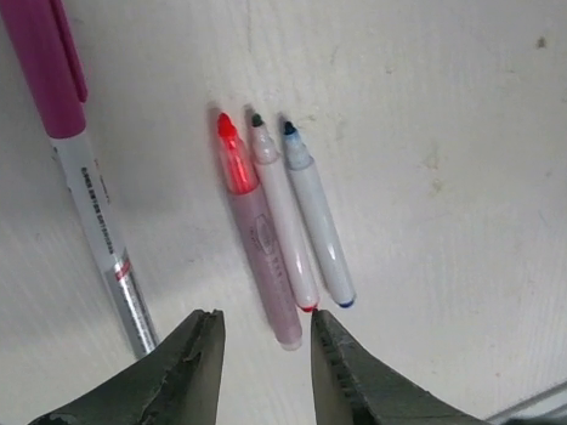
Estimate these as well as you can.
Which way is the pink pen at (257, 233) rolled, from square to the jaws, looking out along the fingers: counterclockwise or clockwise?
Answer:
Counterclockwise
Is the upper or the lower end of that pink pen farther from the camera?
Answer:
The lower end
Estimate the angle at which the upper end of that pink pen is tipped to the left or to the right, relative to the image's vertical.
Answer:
17 degrees to the left
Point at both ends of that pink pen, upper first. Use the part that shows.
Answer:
(222, 114) and (292, 350)
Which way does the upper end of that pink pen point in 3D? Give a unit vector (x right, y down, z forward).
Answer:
x=-0.19, y=-0.78, z=-0.60
